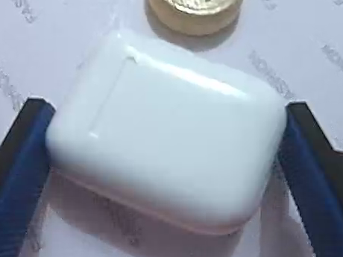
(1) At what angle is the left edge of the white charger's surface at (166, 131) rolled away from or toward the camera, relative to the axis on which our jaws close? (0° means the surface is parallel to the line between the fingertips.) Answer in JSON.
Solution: {"direction": "toward", "degrees": 2}
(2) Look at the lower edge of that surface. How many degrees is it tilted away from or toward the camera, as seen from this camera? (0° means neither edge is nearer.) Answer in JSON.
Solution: {"direction": "toward", "degrees": 13}
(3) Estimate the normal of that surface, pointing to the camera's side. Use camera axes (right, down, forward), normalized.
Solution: (0.07, -0.23, -0.97)
